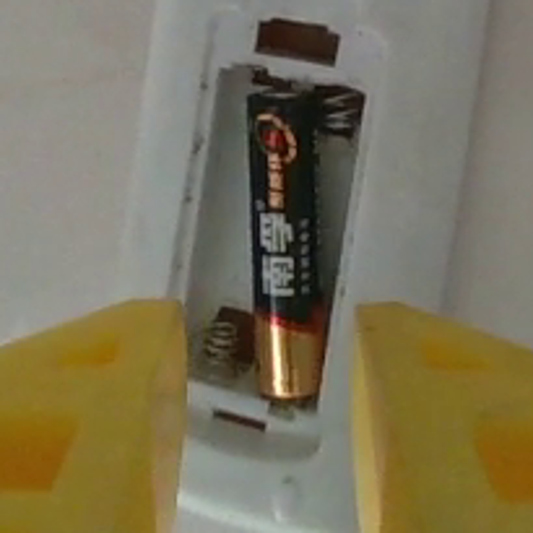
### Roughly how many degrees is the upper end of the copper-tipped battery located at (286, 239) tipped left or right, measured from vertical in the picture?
2 deg left

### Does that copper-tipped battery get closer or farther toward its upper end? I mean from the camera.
Closer

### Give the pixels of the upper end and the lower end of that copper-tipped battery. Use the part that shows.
(280, 86) and (293, 402)

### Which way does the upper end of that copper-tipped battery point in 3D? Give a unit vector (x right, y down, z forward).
[-0.04, -0.97, -0.25]

